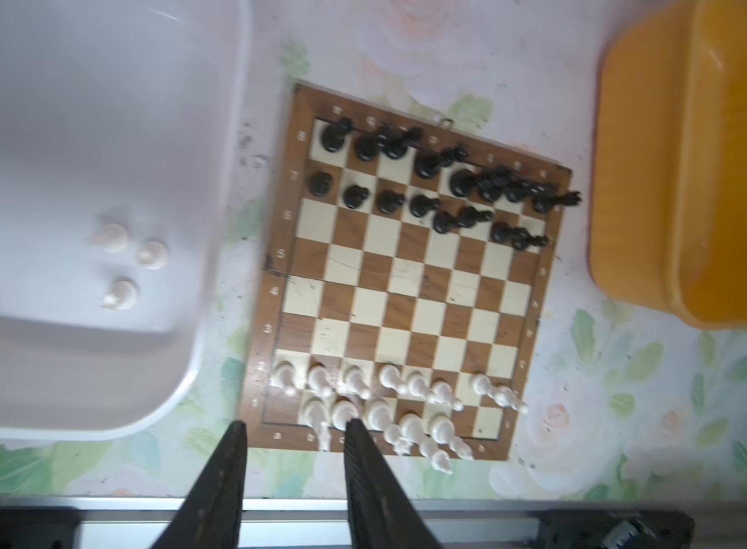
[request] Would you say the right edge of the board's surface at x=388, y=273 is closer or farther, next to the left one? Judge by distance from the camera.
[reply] farther
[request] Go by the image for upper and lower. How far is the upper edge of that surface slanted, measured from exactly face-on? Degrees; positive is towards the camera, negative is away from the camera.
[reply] 8
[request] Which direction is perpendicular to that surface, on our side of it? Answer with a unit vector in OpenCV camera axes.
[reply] (0.43, 0.13, -0.90)
